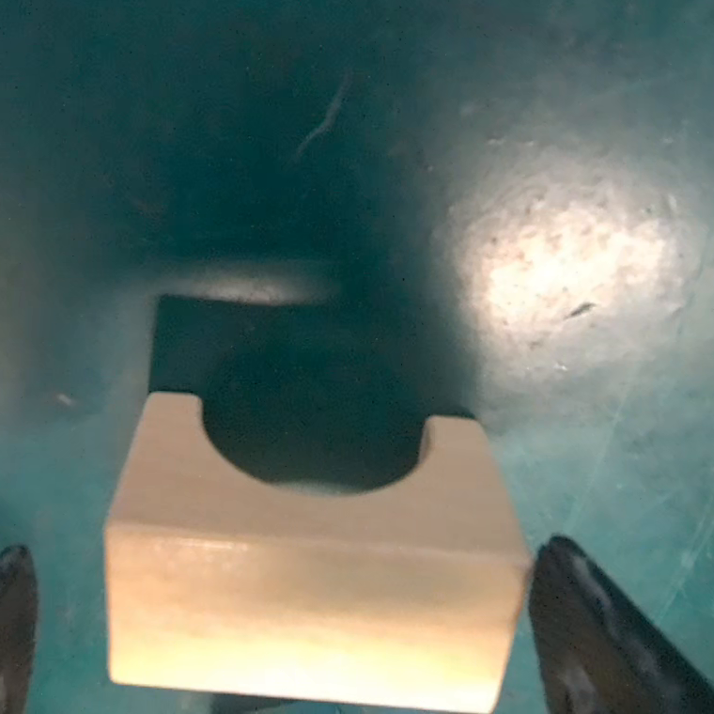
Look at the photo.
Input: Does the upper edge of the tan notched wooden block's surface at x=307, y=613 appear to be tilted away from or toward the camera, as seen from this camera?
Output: Toward.
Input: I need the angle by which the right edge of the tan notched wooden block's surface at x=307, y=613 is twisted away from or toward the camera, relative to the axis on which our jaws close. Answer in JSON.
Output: {"direction": "toward", "degrees": 2}
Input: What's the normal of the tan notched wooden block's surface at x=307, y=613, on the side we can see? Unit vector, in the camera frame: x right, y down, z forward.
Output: (0.07, 0.52, -0.85)
